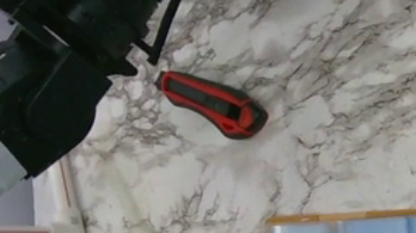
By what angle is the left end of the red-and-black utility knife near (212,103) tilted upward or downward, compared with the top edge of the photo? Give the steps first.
Ends: left (158,78); right (263,126)
Result: Upward by 25°.
